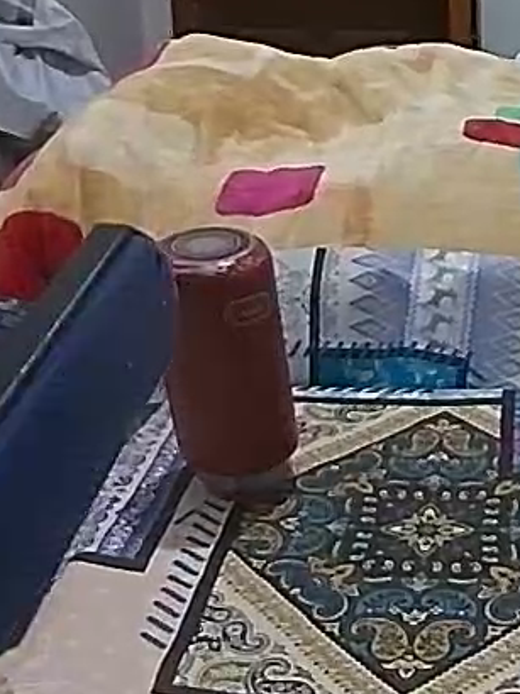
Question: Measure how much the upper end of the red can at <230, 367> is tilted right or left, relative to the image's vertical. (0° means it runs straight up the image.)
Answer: 5° left.

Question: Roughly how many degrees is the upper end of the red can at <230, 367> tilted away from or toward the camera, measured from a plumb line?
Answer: 2° away.

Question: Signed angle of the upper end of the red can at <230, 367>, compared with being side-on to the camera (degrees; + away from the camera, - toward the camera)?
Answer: -27

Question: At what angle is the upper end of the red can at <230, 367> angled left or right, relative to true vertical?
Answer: 4° right.

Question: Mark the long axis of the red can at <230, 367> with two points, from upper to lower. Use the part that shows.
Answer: <221, 227> and <245, 505>

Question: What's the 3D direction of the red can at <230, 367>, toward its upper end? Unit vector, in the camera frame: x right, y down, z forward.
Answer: [-0.04, -0.90, -0.43]

